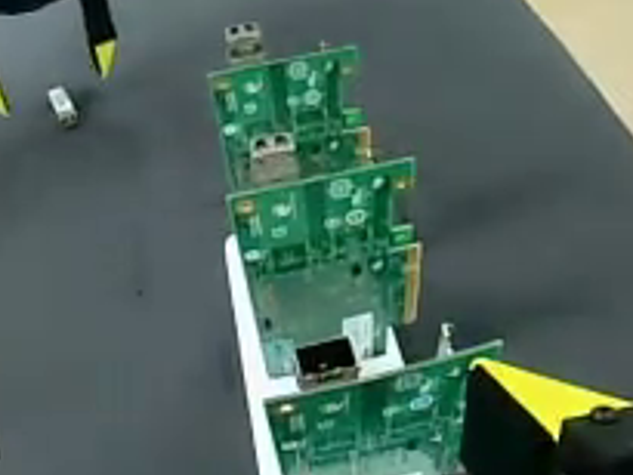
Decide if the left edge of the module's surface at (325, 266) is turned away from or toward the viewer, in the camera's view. toward
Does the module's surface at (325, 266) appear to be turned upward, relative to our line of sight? no
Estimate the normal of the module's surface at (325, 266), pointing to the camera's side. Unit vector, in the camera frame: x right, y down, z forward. (0.20, 0.72, -0.66)
